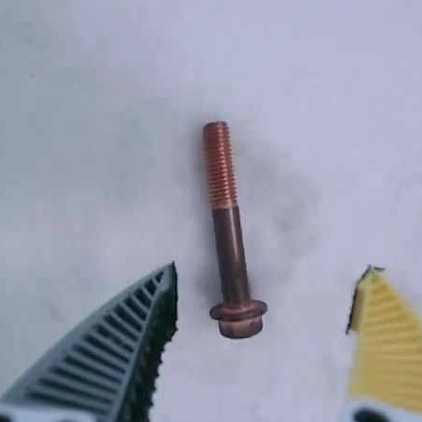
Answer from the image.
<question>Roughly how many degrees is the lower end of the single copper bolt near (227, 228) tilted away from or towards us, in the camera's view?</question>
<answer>away by 6°</answer>
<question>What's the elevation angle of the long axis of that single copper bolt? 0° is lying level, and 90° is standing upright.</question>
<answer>3°</answer>
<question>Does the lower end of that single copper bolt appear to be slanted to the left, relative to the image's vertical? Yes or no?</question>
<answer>no</answer>
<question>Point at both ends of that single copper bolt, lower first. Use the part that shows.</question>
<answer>(243, 338) and (212, 122)</answer>
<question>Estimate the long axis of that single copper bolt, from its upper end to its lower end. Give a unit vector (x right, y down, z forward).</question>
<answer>[0.14, 0.99, 0.05]</answer>
